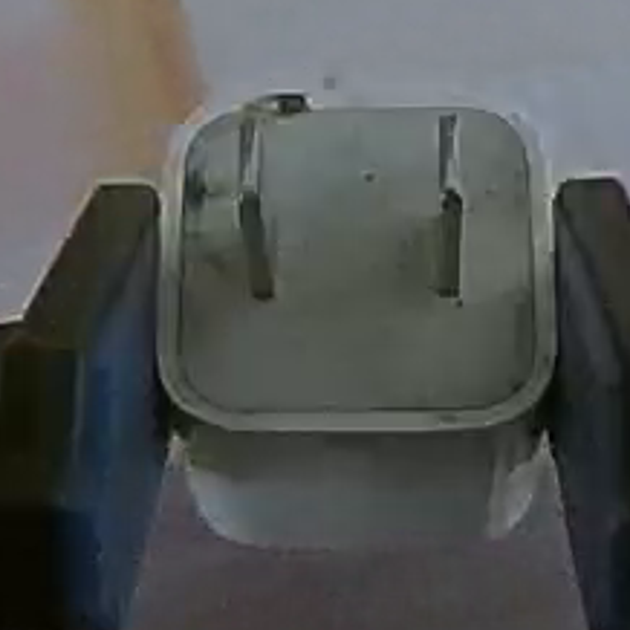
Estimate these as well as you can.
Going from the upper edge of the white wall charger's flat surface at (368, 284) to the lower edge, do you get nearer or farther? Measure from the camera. Nearer.
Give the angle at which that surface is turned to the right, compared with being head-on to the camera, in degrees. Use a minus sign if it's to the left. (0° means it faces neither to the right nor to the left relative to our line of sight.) -1
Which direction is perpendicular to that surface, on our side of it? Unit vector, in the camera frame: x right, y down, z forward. [-0.04, -0.22, -0.97]
